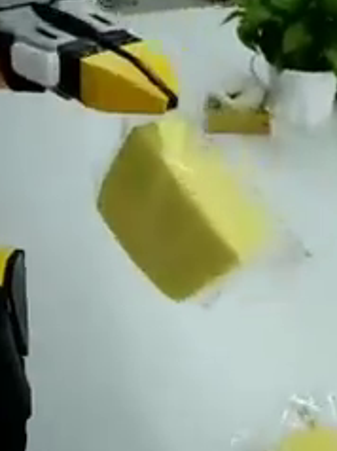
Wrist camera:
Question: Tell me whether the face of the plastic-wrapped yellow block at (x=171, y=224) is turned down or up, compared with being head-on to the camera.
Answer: down

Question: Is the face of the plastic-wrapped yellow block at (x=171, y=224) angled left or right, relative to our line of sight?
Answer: left

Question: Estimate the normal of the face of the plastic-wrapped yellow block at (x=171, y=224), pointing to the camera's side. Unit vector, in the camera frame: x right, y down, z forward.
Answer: x=-0.64, y=0.30, z=-0.70

